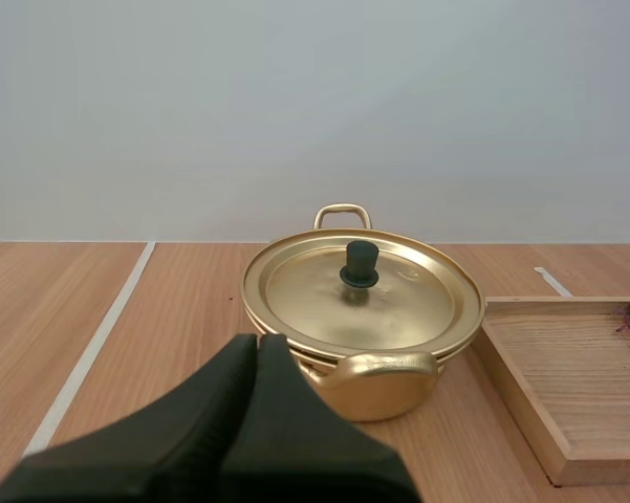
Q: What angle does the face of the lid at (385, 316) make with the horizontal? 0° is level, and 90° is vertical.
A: 1°
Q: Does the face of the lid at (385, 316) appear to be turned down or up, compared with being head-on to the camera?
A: up
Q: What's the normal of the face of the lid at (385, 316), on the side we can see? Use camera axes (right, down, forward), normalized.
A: (0.06, -0.88, -0.47)
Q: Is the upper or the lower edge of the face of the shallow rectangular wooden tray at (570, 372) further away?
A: upper
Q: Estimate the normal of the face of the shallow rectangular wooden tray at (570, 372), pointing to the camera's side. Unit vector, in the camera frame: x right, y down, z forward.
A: (0.04, -0.87, -0.48)
